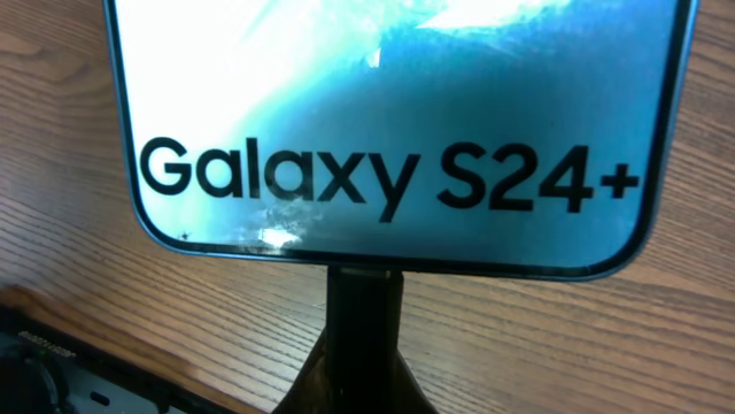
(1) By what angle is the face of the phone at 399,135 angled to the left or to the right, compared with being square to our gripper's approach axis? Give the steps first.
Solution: Normal (right, down, forward): [-0.12, 0.22, -0.97]
Fingers: [0.00, -0.42, 0.91]
Result: 7° left
